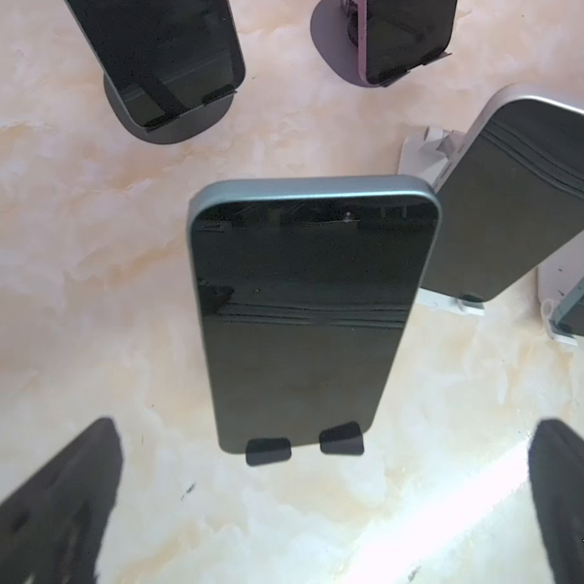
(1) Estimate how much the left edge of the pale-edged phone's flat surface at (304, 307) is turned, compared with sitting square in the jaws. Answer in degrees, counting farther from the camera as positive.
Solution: -8
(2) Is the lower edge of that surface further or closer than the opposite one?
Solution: further
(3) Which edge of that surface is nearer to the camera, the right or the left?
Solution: left
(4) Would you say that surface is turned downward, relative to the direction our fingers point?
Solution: yep
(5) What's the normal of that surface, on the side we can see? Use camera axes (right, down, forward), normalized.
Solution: (0.10, 0.80, -0.60)
